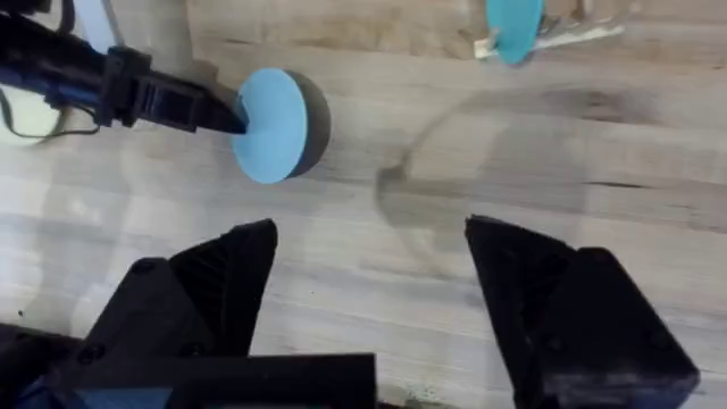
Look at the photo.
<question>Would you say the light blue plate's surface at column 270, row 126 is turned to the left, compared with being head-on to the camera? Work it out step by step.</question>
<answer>Normal (right, down, forward): (-0.55, 0.09, -0.83)
Result: yes</answer>
